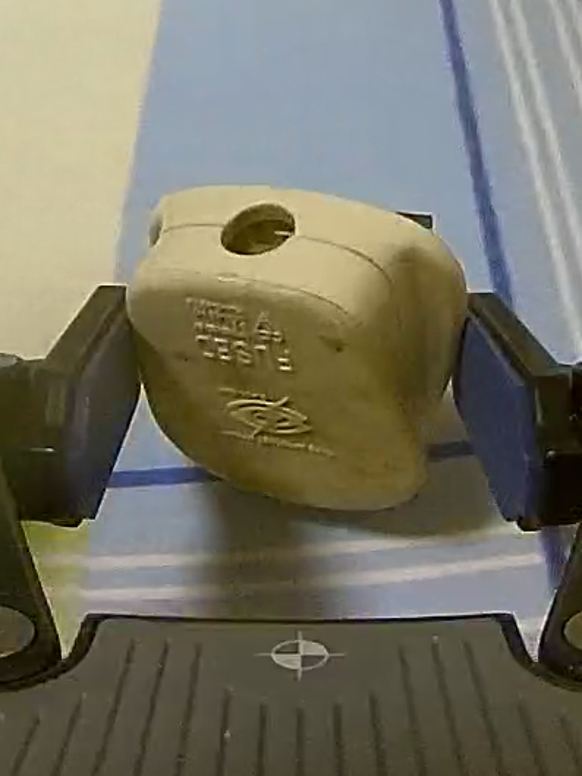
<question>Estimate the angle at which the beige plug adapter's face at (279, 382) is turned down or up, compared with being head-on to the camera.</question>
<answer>Down by 47 degrees</answer>
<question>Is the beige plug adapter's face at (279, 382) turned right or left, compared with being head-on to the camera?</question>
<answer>Left</answer>
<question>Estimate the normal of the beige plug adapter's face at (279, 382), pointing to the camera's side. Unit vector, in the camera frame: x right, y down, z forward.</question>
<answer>[-0.33, 0.69, -0.64]</answer>
